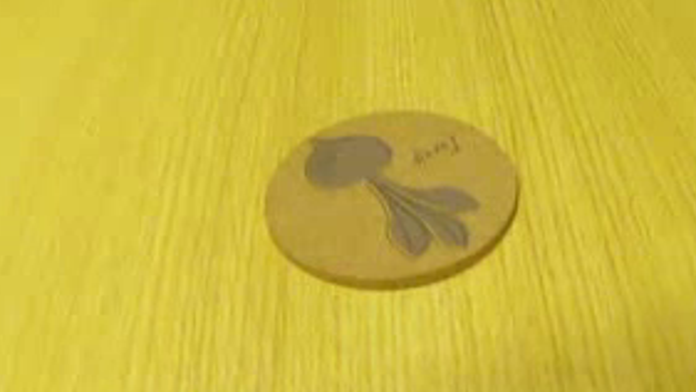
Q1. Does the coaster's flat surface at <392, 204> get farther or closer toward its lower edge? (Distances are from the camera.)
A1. Closer.

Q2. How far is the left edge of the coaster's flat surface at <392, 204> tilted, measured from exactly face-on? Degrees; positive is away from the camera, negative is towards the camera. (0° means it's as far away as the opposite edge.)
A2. 7

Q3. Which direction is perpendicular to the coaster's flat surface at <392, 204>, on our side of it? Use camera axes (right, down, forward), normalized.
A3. x=-0.13, y=-0.70, z=-0.70

